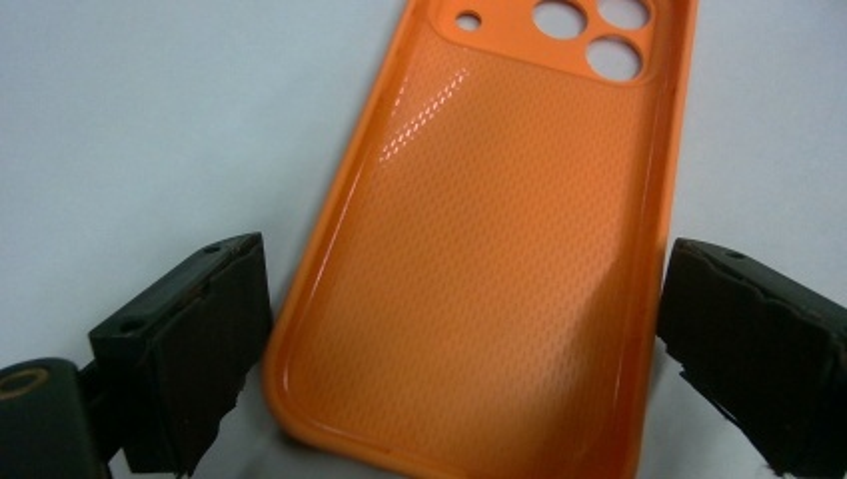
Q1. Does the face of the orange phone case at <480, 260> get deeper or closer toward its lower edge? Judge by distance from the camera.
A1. closer

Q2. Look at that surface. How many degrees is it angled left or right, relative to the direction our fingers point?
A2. right by 2°

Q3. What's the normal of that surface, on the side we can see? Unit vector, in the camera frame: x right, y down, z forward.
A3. (0.03, -0.32, -0.95)

